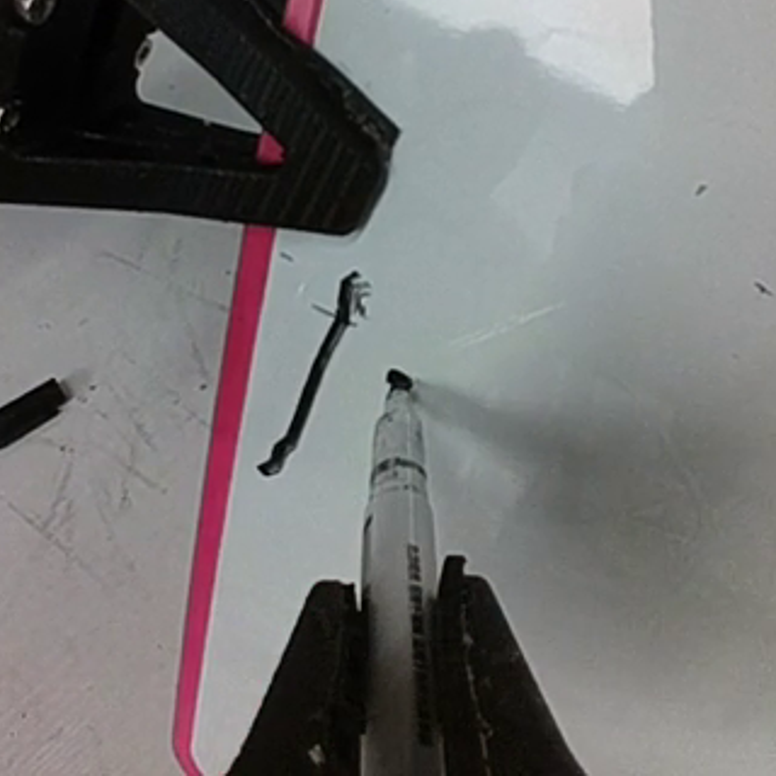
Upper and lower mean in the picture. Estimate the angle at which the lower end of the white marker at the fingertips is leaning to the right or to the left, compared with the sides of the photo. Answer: 0 degrees.
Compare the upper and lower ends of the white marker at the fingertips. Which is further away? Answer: Upper.
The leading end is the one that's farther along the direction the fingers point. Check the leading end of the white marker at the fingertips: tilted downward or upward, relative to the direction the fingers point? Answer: Down.
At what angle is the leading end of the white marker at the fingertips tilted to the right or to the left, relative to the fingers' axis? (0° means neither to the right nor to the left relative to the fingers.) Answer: 0 degrees.
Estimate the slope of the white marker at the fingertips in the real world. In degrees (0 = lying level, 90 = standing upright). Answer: 30 degrees.
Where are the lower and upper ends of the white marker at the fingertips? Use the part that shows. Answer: <399, 775> and <397, 377>
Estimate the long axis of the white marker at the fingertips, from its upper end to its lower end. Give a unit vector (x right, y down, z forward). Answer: x=-0.01, y=0.50, z=-0.86
